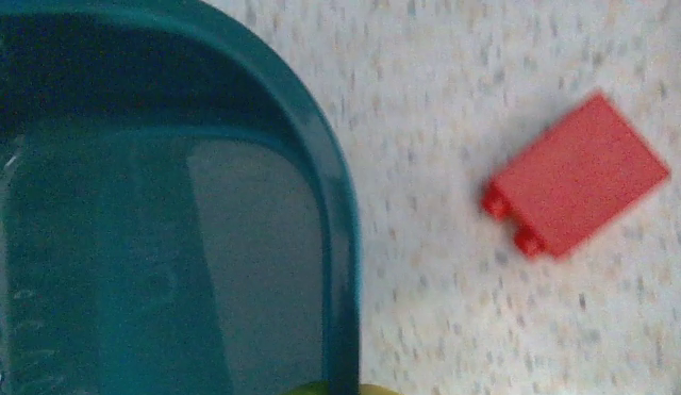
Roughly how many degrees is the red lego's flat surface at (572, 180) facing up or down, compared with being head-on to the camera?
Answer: 4° up
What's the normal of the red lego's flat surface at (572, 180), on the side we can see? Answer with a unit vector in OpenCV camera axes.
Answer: x=-0.16, y=-0.04, z=-0.99
